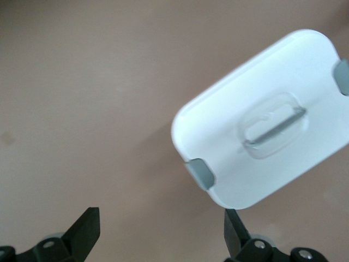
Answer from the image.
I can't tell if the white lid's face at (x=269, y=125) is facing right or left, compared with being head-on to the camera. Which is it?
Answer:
right
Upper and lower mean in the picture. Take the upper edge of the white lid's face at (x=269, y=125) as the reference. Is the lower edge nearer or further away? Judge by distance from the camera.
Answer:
further away
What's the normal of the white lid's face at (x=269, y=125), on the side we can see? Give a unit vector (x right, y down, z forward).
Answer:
(0.07, 0.20, -0.98)
